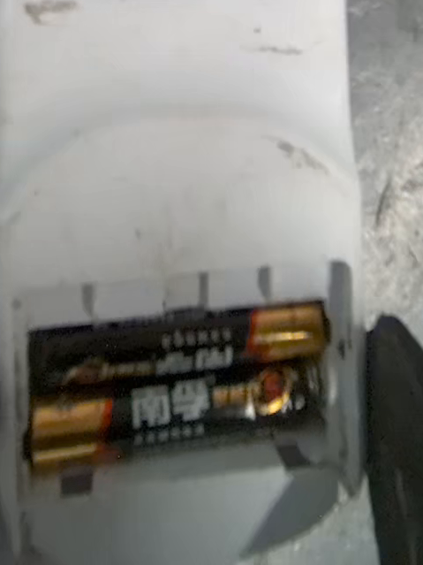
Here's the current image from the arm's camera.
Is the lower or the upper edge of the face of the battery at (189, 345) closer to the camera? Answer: upper
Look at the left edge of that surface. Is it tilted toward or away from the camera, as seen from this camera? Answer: toward
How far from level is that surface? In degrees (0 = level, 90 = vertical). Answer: 2°
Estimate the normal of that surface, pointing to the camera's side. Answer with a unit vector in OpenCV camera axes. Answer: x=0.24, y=0.30, z=-0.92
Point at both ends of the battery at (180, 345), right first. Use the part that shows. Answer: (328, 327) and (29, 364)
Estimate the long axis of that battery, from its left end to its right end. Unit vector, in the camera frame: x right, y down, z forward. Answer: x=0.97, y=-0.10, z=0.22
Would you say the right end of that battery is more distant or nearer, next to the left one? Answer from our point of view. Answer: more distant
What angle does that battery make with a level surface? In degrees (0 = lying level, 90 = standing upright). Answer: 0°
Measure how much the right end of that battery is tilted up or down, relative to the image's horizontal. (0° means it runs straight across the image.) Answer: 7° up
